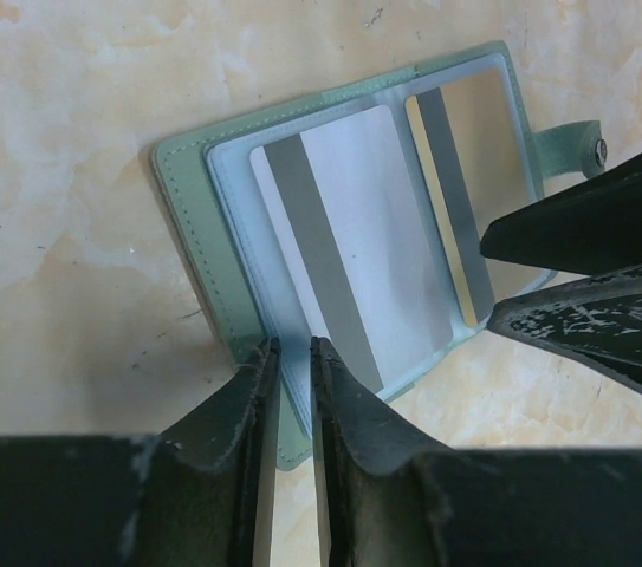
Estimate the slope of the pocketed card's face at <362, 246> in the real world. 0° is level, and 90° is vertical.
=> 2 deg
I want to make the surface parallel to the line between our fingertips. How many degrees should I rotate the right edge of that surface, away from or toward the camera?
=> turn it toward the camera by 30 deg
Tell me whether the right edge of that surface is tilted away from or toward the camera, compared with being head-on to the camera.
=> away from the camera
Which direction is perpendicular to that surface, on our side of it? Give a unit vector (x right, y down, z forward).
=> (0.55, 0.01, -0.83)
